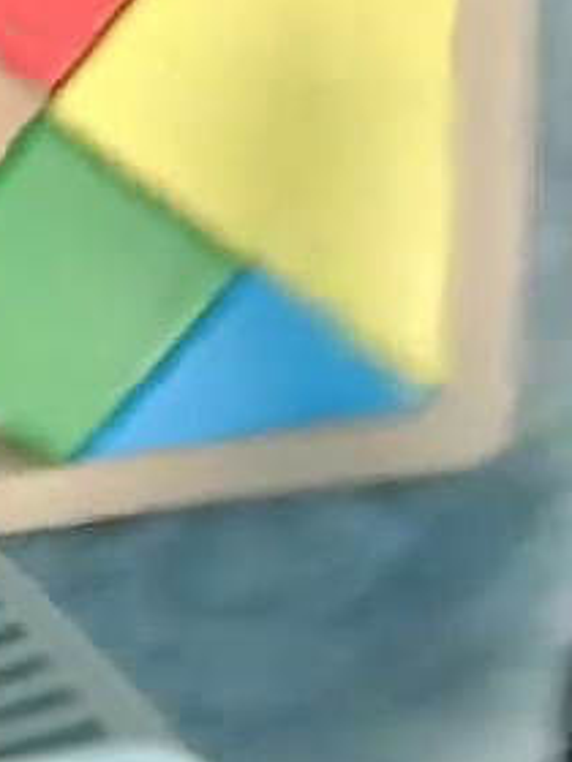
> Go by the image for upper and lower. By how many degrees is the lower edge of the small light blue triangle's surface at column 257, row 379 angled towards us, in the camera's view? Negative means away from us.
-27
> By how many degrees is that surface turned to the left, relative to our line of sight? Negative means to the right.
-26
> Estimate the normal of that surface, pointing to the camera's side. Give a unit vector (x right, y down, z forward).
(0.41, 0.42, -0.81)
